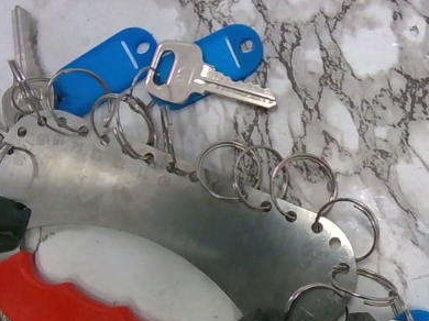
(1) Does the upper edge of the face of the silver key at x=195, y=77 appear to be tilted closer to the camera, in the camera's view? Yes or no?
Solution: No
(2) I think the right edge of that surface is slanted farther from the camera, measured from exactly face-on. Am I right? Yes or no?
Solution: No
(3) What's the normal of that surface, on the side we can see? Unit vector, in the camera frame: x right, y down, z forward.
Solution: x=-0.35, y=-0.27, z=-0.90
